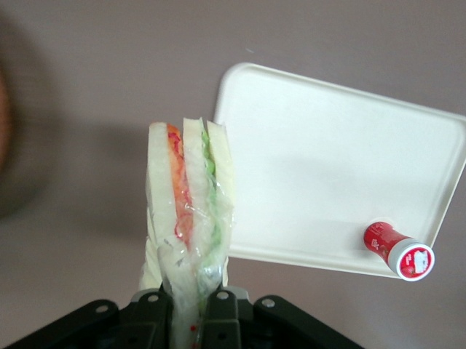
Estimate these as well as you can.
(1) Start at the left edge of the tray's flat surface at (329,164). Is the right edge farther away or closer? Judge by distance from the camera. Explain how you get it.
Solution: Normal (right, down, forward): [0.10, 0.22, -0.97]
Result: farther away
